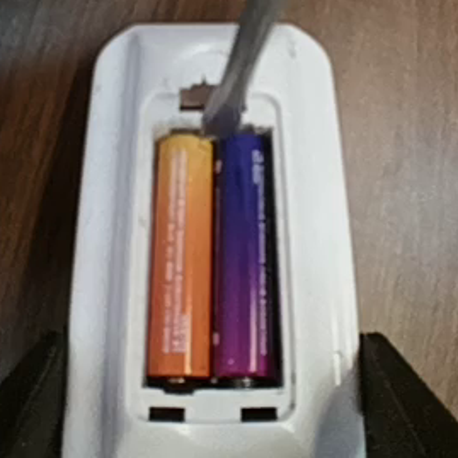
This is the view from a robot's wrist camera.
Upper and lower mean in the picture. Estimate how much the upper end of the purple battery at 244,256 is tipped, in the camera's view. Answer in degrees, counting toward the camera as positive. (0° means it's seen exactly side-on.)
-17

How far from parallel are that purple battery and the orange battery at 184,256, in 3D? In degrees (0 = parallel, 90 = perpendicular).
2 deg

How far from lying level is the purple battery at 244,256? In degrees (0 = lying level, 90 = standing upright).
20 deg

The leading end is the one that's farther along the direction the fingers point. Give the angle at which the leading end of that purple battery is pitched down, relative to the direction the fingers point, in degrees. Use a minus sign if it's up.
-30

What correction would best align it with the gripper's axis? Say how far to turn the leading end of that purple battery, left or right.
turn it left by 3 deg

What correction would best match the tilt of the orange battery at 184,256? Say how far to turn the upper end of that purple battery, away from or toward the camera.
0 deg

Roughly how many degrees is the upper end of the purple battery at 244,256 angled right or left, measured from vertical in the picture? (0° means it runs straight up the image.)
right by 2 deg

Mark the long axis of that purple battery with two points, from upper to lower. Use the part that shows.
247,131 and 239,382

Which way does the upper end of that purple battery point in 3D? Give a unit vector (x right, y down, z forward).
x=0.04, y=-0.94, z=0.33

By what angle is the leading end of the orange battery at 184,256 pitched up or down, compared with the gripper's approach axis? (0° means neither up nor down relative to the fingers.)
up by 30 deg

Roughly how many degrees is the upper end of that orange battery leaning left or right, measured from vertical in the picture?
right by 2 deg

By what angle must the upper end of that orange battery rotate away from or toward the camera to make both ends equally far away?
turn it toward the camera by 17 deg

